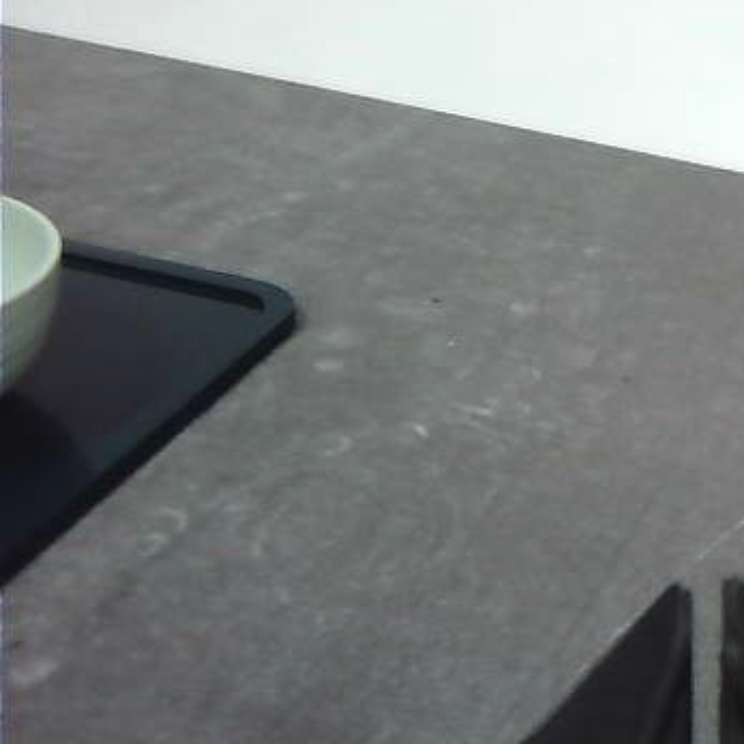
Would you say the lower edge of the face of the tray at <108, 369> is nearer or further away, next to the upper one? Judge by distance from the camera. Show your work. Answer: Normal (right, down, forward): x=-0.01, y=-0.85, z=-0.52
Result: Nearer
